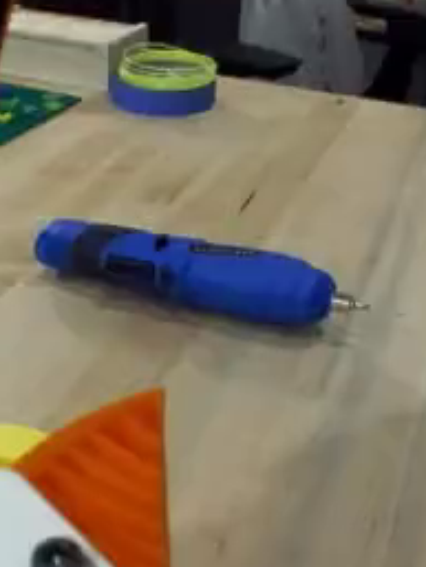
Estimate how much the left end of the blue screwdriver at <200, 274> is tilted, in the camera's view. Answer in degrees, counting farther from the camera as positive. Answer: 18
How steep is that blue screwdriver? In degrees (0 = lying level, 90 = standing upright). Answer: 1°
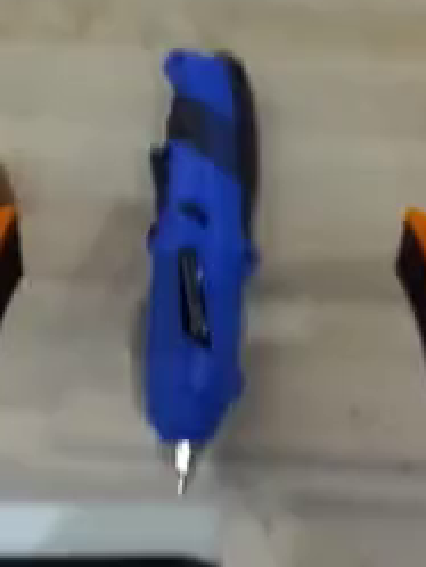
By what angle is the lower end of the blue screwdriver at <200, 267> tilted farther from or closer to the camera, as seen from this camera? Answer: Closer to the camera by 7°
